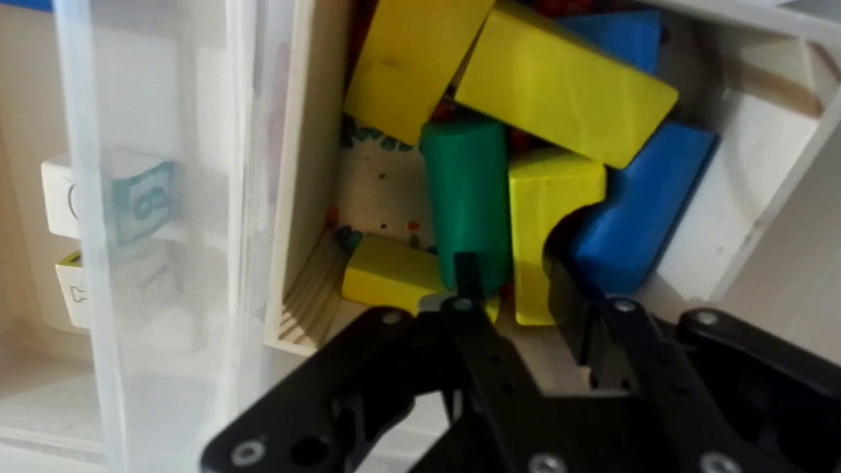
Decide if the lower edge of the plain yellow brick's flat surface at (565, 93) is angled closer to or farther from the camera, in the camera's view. farther from the camera
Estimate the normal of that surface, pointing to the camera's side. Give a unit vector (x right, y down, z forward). x=-0.20, y=0.51, z=-0.84
